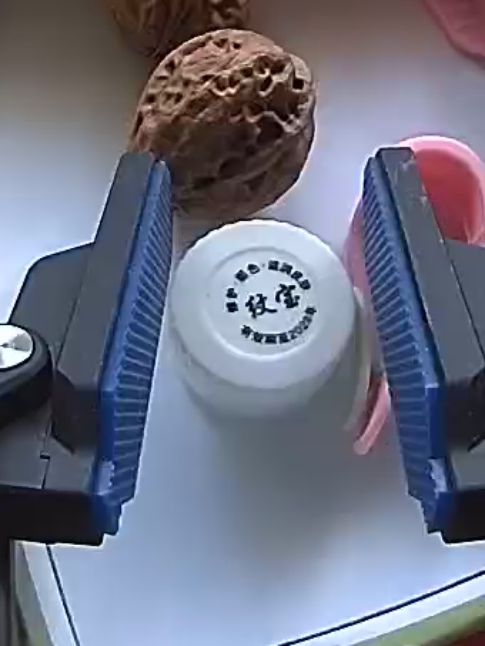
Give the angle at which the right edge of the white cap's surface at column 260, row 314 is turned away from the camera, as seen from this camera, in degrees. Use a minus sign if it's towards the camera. 5
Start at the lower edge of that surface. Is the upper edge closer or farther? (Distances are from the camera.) farther
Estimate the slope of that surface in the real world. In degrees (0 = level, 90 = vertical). 3 deg
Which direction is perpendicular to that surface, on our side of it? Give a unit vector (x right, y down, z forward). (0.07, -0.23, -0.97)
